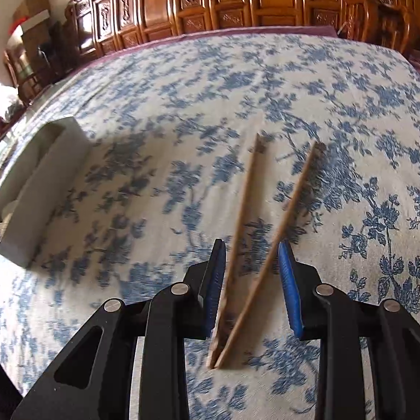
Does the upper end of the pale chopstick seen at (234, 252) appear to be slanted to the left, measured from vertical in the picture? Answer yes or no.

No.

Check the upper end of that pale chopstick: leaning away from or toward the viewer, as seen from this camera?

Away.

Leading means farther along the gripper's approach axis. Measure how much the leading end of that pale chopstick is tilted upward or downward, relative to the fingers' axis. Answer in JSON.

{"direction": "up", "degrees": 40}

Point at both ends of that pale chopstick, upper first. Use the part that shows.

(257, 134) and (212, 368)

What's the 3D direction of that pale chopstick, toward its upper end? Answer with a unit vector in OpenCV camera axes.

[0.24, -0.85, 0.46]

